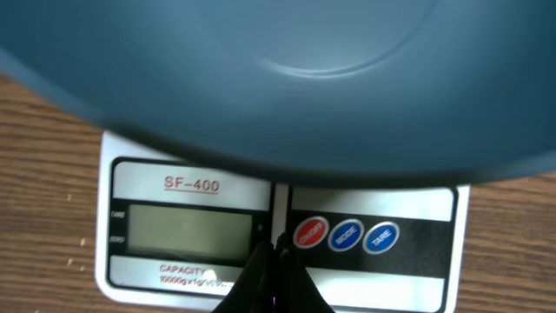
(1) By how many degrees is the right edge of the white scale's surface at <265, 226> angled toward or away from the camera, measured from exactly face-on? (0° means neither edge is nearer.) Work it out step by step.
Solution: Normal (right, down, forward): (-0.03, 0.03, -1.00)
Result: toward by 4°
